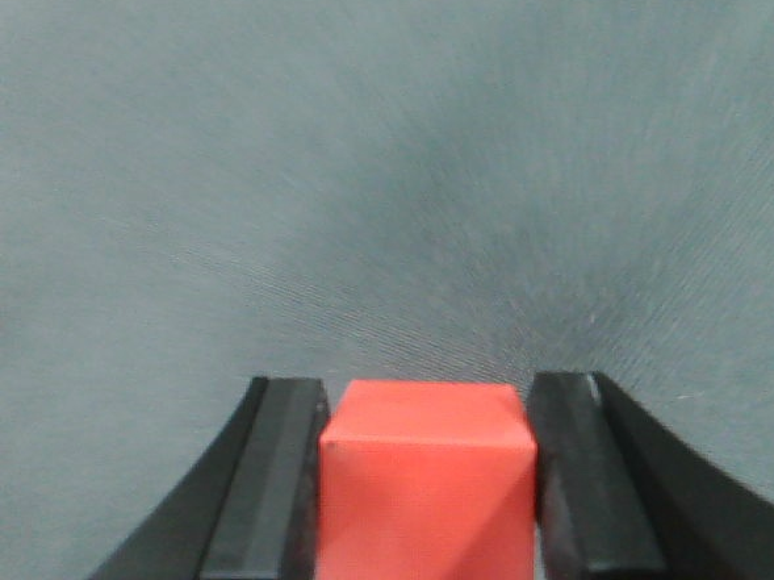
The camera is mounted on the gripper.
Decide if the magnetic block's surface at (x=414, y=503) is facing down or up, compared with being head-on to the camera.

down

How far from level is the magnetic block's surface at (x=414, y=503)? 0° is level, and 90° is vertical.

25°

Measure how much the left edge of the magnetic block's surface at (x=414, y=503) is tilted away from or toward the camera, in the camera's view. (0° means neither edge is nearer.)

5° away from the camera

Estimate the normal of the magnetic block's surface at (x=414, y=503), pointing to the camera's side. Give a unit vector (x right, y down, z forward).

x=-0.11, y=0.20, z=-0.97

